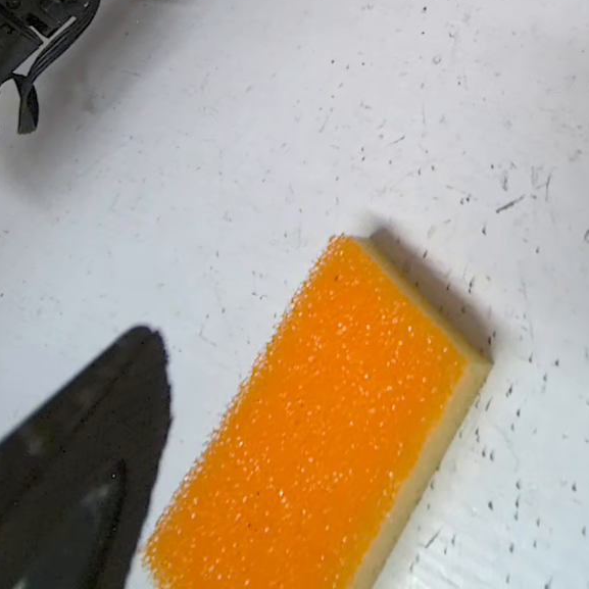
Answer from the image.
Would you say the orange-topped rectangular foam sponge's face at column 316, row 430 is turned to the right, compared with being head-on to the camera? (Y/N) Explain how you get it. Normal (right, down, forward): (-0.64, -0.12, -0.76)
Result: N
